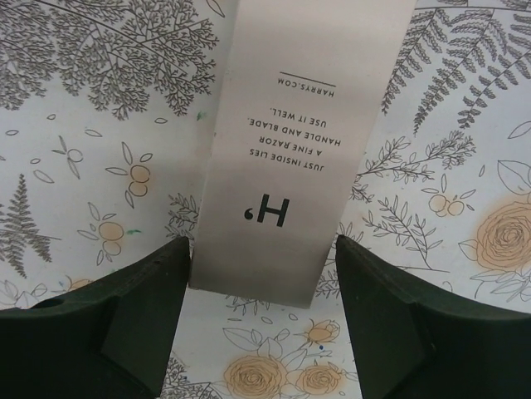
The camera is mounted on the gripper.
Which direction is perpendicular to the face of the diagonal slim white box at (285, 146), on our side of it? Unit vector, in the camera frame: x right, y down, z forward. [0.01, 0.34, -0.94]
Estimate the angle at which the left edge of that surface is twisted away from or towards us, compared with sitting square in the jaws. towards by 1 degree
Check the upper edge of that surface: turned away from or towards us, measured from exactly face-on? towards
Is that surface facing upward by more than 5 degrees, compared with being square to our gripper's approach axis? yes
